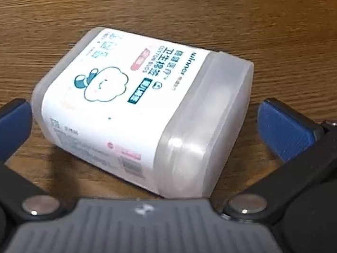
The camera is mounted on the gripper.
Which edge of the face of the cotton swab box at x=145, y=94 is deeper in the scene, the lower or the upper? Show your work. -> Normal (right, down, forward): [-0.05, -0.58, -0.81]
Result: Upper.
